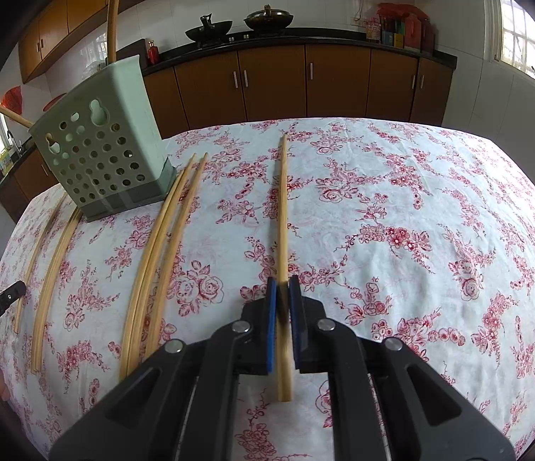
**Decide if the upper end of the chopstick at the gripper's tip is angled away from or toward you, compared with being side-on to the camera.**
Away

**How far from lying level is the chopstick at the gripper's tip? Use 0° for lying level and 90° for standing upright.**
0 degrees

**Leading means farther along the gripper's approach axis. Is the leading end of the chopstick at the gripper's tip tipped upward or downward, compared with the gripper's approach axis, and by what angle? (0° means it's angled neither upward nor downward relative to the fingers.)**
36 degrees up

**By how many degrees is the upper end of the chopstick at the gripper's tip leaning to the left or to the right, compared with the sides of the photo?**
0 degrees

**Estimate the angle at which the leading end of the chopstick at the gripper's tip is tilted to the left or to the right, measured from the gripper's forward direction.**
0 degrees

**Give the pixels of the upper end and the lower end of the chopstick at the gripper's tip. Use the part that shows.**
282,134 and 283,401

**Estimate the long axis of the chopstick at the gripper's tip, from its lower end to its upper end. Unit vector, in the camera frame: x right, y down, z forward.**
[0.04, -0.77, 0.64]

